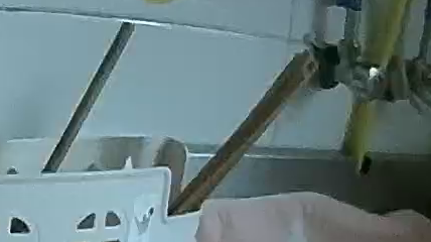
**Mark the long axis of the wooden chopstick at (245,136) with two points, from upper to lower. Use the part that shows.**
(314,52) and (172,218)

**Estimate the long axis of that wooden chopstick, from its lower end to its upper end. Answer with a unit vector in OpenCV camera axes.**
x=0.64, y=-0.74, z=-0.20

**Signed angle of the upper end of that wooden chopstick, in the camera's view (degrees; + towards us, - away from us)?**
11

